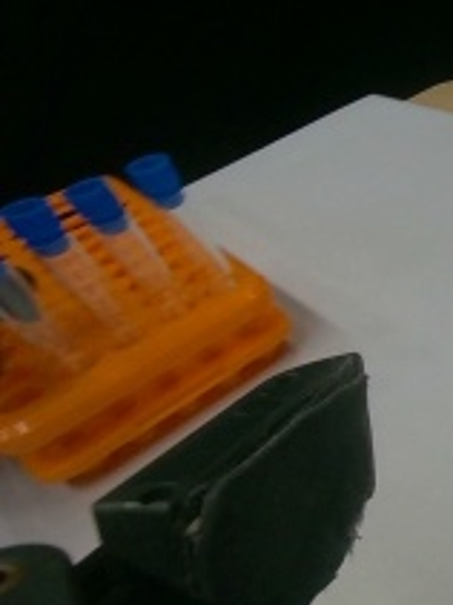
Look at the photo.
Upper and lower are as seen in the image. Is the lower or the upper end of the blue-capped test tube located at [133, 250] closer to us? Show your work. Ends: lower [180, 313]; upper [80, 181]
Axis, upper to lower (right, down, forward): (0.36, 0.65, 0.68)
Result: the upper end
